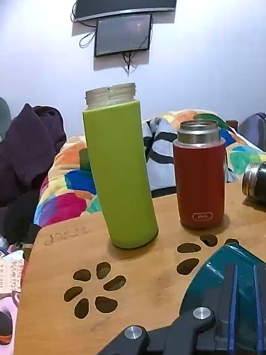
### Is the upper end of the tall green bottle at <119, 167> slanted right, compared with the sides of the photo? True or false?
false

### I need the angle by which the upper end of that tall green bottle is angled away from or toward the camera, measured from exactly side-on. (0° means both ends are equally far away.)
toward by 21°

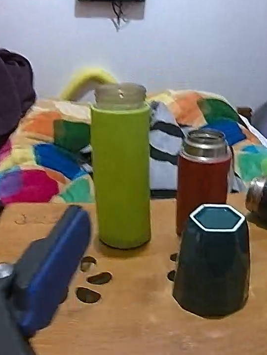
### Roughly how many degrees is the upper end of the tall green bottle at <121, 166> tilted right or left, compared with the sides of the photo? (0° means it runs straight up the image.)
left by 3°

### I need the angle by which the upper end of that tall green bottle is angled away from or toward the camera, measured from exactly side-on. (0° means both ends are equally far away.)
toward by 25°

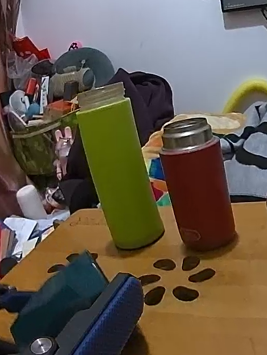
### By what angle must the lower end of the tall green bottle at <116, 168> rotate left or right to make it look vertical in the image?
turn it left by 14°

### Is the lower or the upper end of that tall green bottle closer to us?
upper

